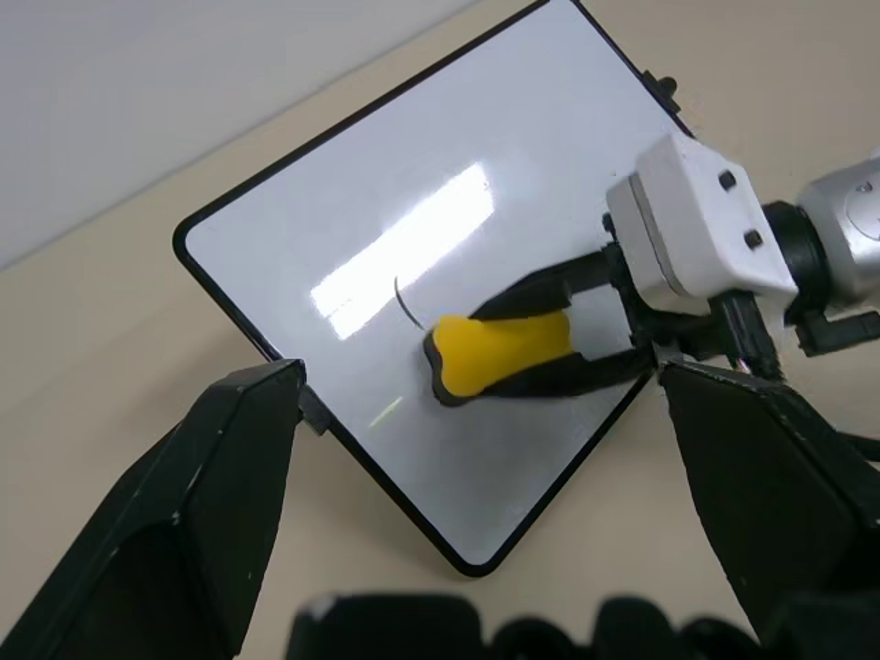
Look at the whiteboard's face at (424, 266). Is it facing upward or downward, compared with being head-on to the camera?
upward
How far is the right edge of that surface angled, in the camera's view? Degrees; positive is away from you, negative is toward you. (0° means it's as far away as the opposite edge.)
17
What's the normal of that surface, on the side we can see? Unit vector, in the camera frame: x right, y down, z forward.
x=0.30, y=-0.23, z=-0.93
